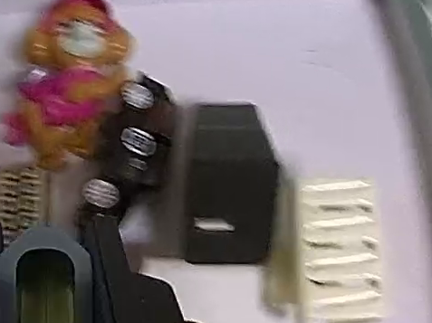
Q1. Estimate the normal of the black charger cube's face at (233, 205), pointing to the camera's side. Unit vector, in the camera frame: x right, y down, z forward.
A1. x=0.04, y=0.44, z=-0.90

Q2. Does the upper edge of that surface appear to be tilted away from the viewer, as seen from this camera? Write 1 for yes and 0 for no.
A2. 0

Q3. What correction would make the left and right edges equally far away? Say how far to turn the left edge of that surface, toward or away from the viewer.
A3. turn it away from the viewer by 4°

